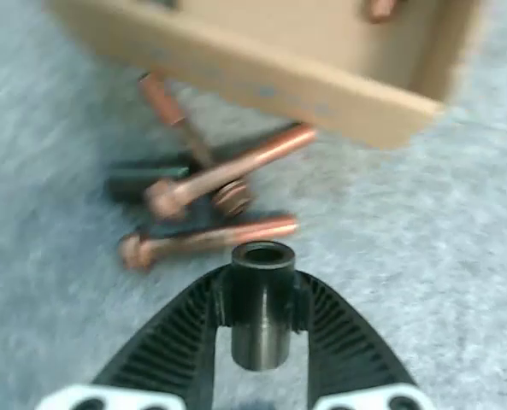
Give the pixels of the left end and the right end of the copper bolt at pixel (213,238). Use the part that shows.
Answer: (119,256) and (297,223)
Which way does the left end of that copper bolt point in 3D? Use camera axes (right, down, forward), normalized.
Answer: [-0.98, 0.18, -0.03]
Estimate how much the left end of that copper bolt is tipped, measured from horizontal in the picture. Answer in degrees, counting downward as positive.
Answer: 11
